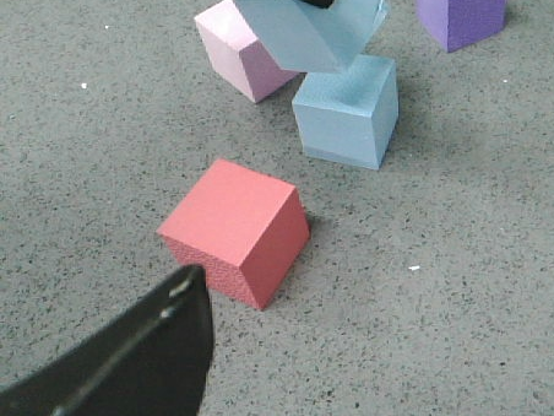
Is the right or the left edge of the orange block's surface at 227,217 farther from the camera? The left edge.
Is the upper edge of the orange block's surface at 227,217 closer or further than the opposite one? Further.
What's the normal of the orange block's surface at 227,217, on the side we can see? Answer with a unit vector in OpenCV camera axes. x=-0.20, y=-0.55, z=-0.81
